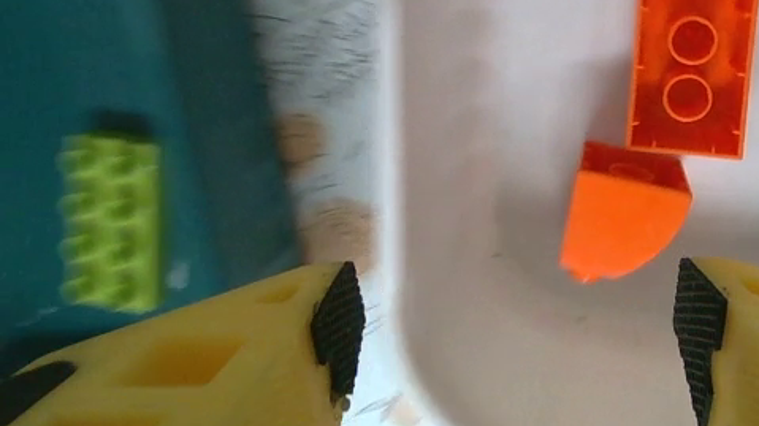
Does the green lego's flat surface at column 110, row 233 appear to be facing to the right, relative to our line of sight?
No
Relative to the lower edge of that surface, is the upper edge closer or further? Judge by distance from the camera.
Closer
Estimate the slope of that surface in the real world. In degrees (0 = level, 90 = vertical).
2°
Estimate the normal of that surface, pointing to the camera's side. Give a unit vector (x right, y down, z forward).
(-0.35, 0.37, -0.86)
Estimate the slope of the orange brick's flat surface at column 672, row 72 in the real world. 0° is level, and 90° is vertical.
2°
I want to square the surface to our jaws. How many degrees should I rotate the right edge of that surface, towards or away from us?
Turn it 13° away from us
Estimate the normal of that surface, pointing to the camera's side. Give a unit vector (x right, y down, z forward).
(-0.40, 0.34, -0.85)
